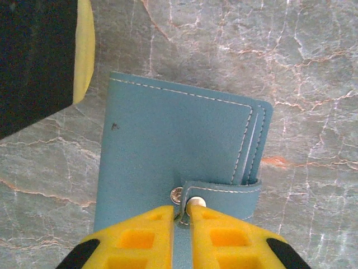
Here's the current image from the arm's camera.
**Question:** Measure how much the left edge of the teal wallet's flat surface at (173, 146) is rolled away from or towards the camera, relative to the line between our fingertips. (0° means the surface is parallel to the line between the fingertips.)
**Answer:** 5 degrees away.

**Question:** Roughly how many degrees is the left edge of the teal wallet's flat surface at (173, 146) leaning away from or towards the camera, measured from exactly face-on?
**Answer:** 7 degrees away.

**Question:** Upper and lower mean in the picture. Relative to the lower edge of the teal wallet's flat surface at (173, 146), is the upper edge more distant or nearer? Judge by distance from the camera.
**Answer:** Nearer.

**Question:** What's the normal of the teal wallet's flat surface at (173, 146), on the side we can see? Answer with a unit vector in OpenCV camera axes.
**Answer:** x=-0.09, y=0.21, z=-0.97

